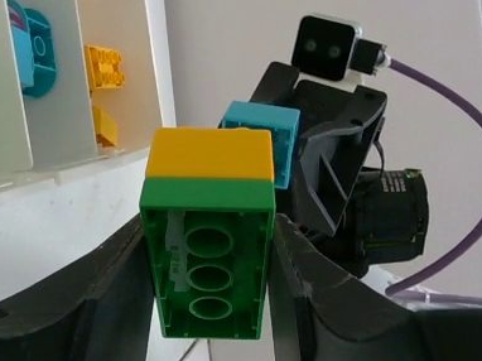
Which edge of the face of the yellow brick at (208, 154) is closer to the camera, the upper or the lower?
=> Lower
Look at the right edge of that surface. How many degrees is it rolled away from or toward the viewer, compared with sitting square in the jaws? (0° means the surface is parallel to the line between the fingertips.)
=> Away by 1 degree
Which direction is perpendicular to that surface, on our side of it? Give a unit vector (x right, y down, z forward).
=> x=0.02, y=-0.71, z=-0.71
